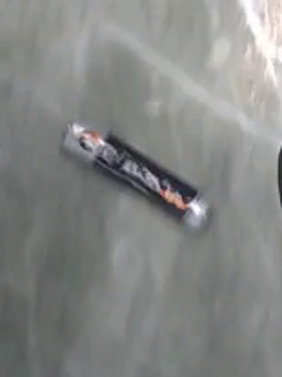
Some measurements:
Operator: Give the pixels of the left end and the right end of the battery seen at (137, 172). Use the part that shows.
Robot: (65, 128) and (211, 218)
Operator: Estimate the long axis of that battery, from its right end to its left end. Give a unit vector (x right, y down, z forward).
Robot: x=-0.85, y=-0.52, z=-0.06
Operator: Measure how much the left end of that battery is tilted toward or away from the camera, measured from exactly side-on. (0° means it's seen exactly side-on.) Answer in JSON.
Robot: {"direction": "toward", "degrees": 3}
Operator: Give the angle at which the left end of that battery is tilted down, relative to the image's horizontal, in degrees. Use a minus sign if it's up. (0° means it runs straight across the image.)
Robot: -32
